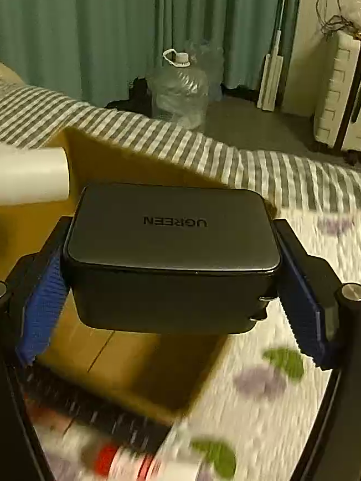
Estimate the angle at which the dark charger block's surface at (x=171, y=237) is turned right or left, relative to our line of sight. Right by 5 deg.
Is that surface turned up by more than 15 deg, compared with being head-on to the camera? Yes.
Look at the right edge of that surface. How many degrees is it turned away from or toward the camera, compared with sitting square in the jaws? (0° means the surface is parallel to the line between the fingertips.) Away from the camera by 4 deg.
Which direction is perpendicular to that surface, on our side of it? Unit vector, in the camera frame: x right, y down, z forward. (0.09, -0.61, -0.79)
